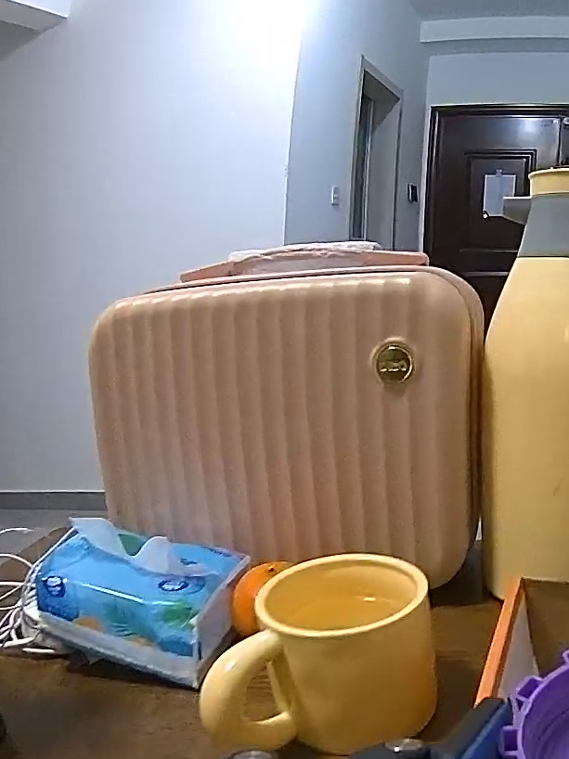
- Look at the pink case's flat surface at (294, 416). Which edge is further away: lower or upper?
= lower
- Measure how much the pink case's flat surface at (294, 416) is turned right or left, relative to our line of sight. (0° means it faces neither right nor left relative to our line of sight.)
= left by 20°
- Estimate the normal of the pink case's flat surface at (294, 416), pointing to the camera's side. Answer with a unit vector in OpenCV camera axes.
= (-0.36, 0.15, -0.92)
